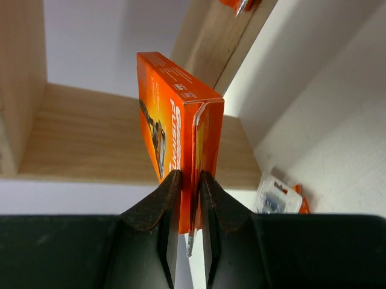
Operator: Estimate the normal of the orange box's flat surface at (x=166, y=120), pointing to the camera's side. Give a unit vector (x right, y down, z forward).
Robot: (-0.94, 0.12, -0.32)
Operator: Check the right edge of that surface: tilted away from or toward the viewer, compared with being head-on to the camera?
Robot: Toward the viewer
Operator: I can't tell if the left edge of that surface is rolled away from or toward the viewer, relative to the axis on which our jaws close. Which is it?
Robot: Away from the viewer
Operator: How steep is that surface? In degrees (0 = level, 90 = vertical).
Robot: 14°
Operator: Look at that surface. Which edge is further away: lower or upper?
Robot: The lower edge
